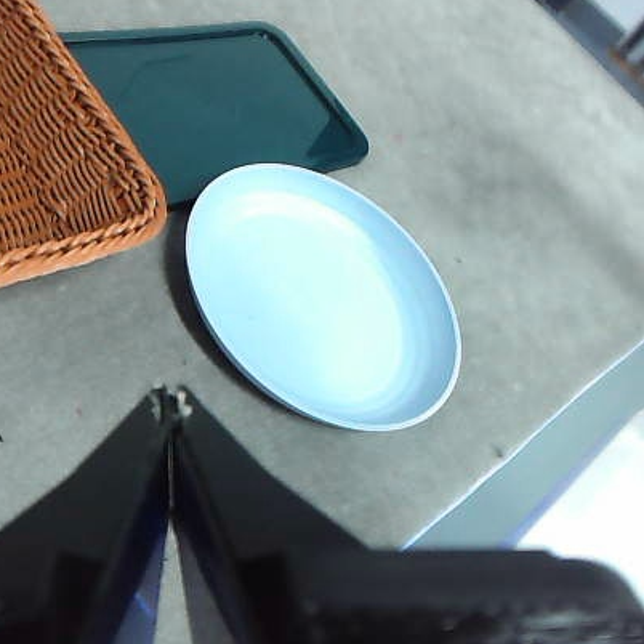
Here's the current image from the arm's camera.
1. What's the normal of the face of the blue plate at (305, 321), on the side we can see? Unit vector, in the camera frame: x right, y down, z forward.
x=0.54, y=-0.50, z=-0.67
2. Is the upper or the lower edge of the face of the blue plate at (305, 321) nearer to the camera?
Lower.
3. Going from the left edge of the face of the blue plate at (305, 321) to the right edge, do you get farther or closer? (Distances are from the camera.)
Farther.
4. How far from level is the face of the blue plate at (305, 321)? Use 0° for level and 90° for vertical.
1°.
